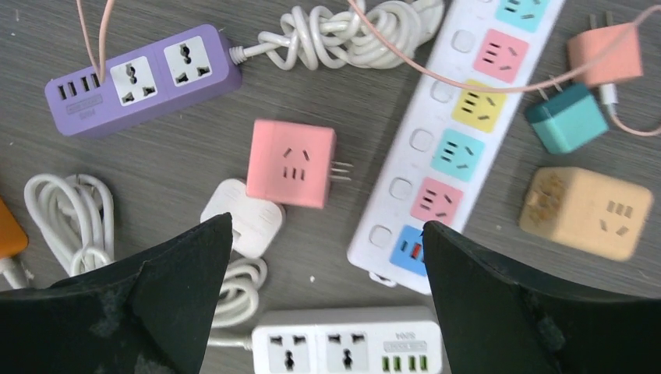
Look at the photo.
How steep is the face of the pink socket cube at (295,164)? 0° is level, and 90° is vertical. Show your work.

Normal (right, down, forward): [-0.06, 0.04, -1.00]
Up: [-0.06, 0.05, -1.00]
Result: 1 deg.

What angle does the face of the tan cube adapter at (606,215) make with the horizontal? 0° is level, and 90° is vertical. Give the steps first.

Normal (right, down, forward): [-0.07, 0.04, -1.00]
Up: [-0.06, 0.05, -1.00]
Result: 1 deg.

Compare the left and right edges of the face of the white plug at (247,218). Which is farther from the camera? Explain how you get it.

Normal (right, down, forward): [-0.08, 0.06, -1.00]
Result: The left edge.

